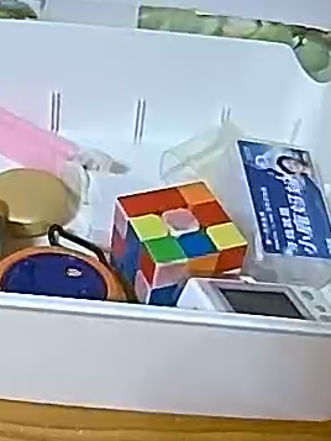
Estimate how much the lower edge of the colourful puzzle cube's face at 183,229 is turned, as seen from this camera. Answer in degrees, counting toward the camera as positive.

47

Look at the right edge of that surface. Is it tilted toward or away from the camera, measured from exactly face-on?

away

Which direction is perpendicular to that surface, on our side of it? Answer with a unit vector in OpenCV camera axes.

(0.13, -0.73, -0.67)

